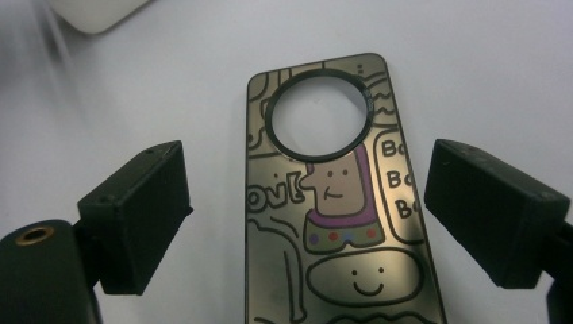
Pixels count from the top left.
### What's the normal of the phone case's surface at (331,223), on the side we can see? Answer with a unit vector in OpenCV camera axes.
x=-0.20, y=-0.39, z=-0.90

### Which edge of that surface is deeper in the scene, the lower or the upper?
upper

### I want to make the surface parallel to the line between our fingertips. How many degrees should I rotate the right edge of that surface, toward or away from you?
turn it 12° away from me

